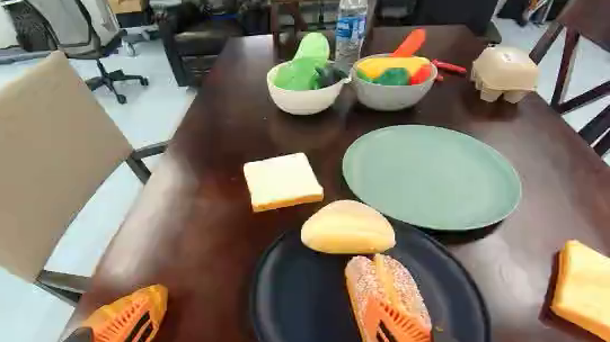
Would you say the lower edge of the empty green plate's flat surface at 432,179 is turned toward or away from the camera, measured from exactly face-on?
Toward.
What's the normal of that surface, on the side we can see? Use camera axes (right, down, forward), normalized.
[0.01, -0.78, -0.62]
